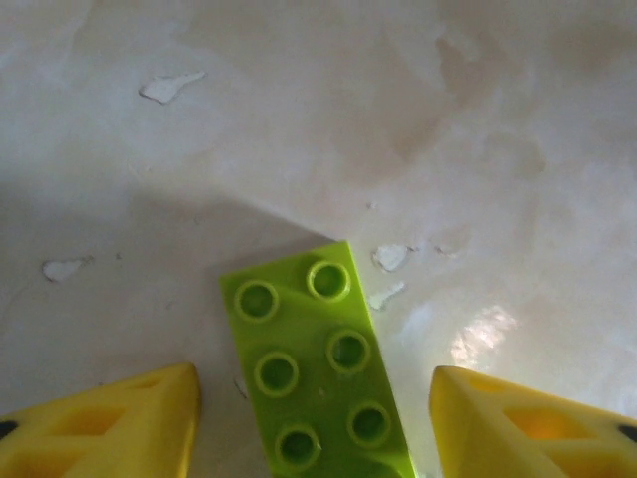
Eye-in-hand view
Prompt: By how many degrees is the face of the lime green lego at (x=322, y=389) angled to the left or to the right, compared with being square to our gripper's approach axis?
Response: right by 5°

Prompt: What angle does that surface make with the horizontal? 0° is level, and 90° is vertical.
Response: 5°

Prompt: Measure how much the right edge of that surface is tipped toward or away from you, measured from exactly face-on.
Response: away by 5°

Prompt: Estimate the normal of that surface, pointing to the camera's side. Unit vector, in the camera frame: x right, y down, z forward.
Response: [0.08, -0.17, -0.98]

